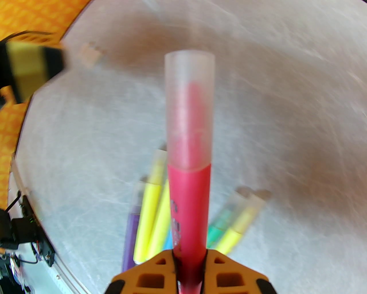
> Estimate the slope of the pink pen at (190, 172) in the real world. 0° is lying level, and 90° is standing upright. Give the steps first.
Ends: upper (188, 50); lower (191, 293)
Axis, lower to upper (right, down, forward): x=-0.02, y=-0.98, z=-0.19
Up: x=-0.38, y=-0.15, z=-0.91
Result: 19 deg
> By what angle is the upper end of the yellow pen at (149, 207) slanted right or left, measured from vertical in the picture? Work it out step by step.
Ends: upper (162, 150); lower (138, 264)
Result: 12 deg right
